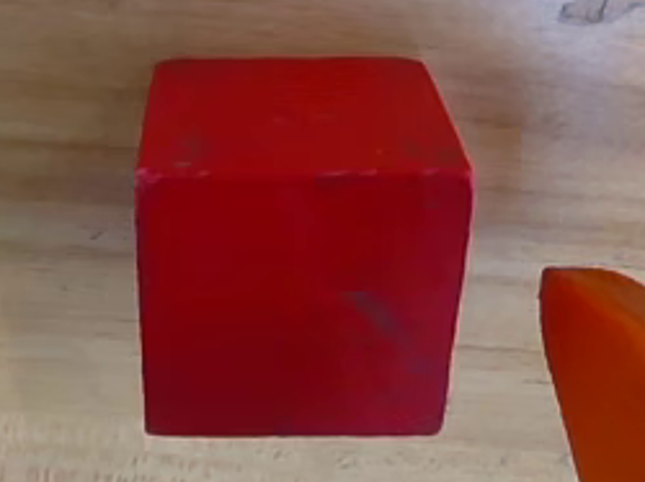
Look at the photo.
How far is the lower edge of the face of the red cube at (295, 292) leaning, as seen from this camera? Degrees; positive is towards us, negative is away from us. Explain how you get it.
Normal (right, down, forward): x=0.09, y=0.46, z=-0.88
Result: -30
